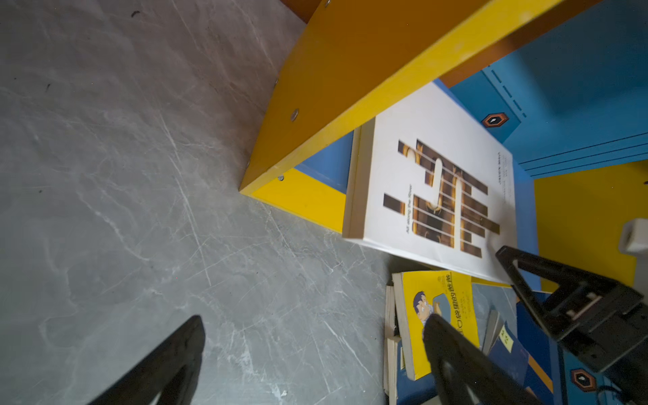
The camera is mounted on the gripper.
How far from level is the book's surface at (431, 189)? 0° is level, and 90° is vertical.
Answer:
0°.
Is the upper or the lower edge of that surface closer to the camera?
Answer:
The lower edge.
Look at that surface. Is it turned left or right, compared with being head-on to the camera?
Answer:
Right.
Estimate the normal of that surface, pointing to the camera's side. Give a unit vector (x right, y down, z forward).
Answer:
x=0.55, y=-0.14, z=-0.82
